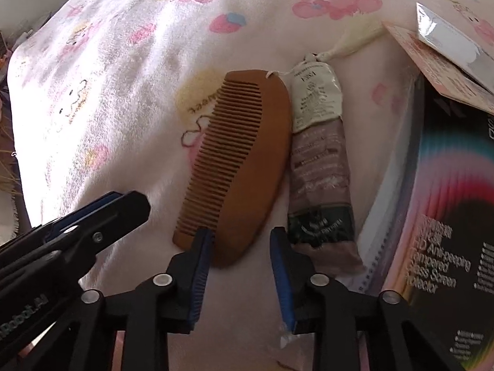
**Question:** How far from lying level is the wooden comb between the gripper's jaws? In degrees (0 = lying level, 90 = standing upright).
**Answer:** 2 degrees

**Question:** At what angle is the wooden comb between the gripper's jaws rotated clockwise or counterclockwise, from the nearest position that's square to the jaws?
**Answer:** clockwise by 16 degrees

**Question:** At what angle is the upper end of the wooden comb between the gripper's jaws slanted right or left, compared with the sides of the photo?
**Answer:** right by 14 degrees

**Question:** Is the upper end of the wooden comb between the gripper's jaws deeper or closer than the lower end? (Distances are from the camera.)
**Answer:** deeper

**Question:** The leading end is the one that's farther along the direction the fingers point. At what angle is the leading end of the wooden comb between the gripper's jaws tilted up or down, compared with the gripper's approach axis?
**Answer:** up by 58 degrees

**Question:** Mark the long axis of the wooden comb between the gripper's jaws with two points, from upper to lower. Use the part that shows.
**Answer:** <263, 71> and <214, 265>

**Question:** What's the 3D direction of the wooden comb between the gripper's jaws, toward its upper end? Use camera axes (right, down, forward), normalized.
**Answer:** (0.23, -0.94, 0.24)

